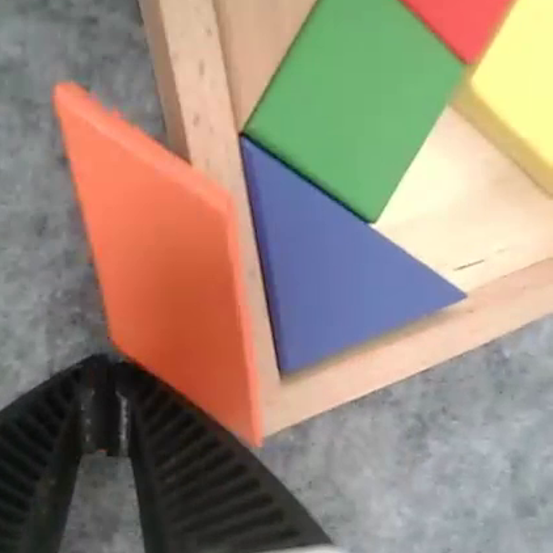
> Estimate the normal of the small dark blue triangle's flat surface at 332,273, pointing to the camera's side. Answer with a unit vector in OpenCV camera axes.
(0.56, 0.24, -0.79)
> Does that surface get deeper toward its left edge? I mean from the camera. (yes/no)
No.
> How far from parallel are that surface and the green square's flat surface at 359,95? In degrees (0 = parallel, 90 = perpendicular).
1°.
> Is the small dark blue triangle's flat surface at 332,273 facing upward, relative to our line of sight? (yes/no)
No.
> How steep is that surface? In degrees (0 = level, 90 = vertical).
0°.
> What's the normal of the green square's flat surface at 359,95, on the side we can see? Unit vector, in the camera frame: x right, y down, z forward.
(0.54, 0.24, -0.81)
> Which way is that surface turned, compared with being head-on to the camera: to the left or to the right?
To the right.
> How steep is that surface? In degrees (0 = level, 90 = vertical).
2°.
